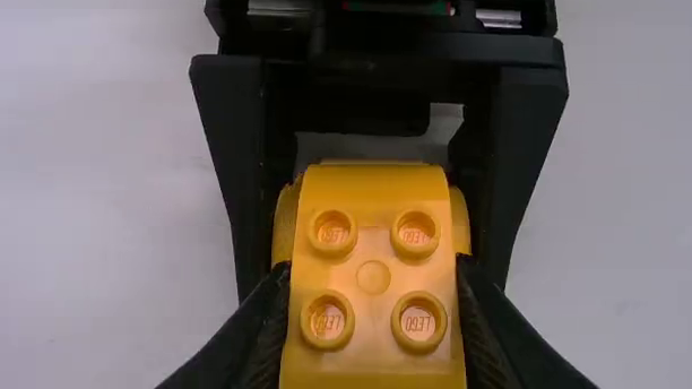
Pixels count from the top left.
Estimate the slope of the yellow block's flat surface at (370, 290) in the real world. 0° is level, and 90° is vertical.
11 degrees

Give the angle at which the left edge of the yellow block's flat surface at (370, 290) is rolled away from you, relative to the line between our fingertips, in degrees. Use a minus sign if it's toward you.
-1

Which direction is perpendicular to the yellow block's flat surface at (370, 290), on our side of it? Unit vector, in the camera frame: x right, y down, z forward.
(-0.03, -0.33, -0.94)

